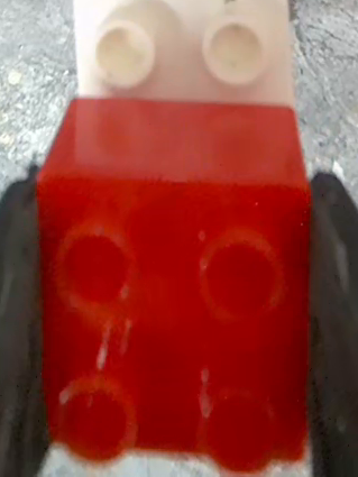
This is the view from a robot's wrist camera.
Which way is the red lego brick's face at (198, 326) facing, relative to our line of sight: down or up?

down

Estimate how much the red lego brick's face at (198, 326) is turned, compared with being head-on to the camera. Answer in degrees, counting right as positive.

0

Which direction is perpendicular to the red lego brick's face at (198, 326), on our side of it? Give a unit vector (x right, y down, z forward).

(-0.02, 0.39, -0.92)

